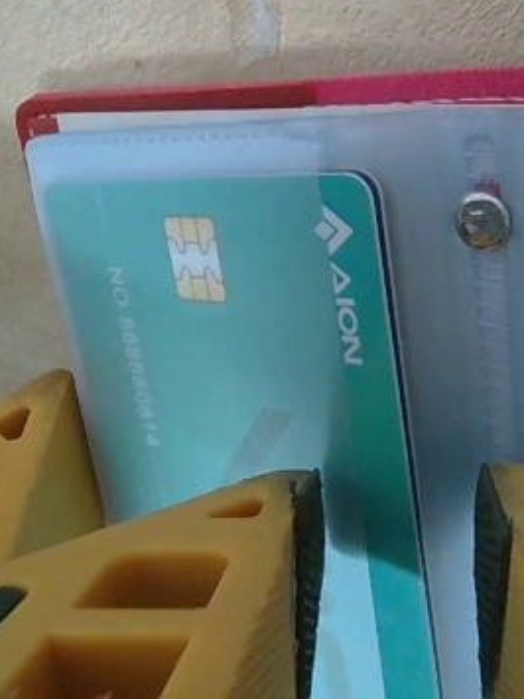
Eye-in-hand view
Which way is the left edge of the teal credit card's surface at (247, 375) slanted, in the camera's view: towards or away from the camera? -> Away.
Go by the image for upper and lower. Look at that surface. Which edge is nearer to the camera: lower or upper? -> Upper.
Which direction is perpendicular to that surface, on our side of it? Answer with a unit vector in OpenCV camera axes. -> (-0.56, 0.42, -0.71)
